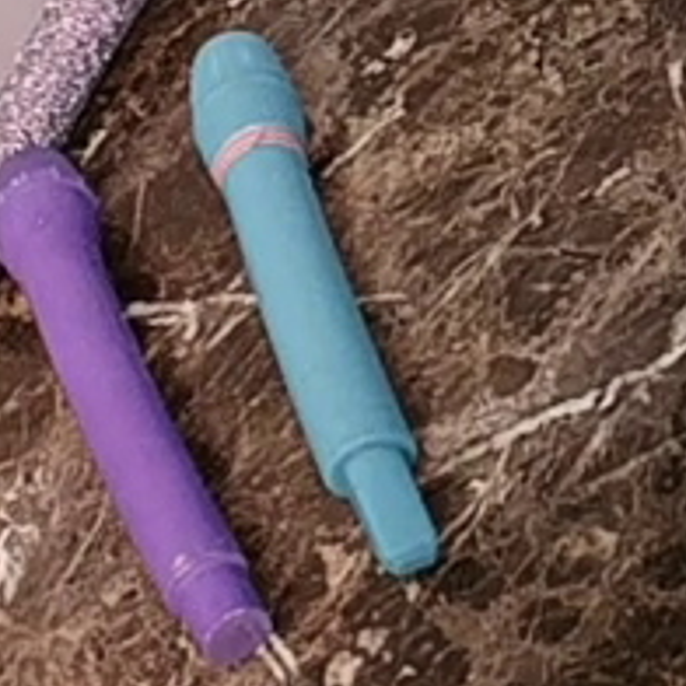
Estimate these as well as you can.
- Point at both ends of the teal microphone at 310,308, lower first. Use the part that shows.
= 419,573 and 227,34
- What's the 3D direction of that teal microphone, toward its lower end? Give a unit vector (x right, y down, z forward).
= x=0.30, y=0.75, z=-0.59
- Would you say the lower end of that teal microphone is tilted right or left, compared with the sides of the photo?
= right
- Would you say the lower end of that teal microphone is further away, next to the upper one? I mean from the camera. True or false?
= false
